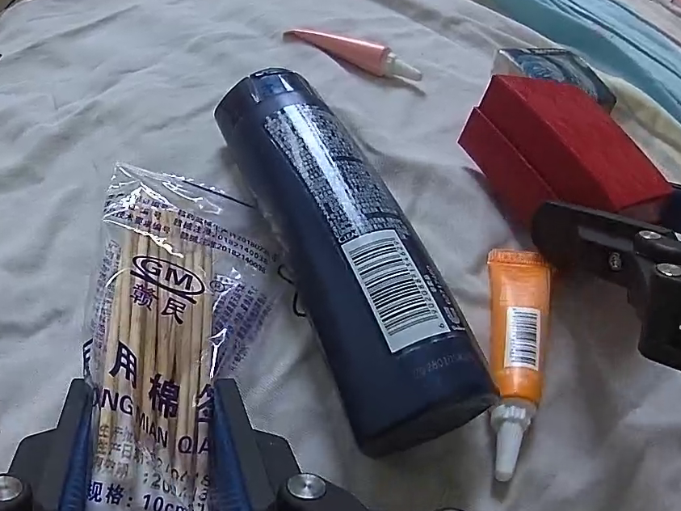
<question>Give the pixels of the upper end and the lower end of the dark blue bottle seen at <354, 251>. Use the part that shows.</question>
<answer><252, 74> and <435, 437></answer>
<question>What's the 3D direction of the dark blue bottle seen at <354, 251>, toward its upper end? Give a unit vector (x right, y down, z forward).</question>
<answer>[-0.36, -0.74, 0.57]</answer>
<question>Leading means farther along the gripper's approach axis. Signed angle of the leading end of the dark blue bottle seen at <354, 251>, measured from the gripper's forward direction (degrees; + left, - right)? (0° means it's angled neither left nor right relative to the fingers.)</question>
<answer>9</answer>
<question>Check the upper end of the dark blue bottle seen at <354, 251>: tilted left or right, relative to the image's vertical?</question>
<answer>left</answer>
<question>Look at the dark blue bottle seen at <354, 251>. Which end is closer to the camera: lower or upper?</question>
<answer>lower</answer>
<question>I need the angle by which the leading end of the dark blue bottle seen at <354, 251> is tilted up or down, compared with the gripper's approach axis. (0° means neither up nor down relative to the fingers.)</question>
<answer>up by 34 degrees</answer>
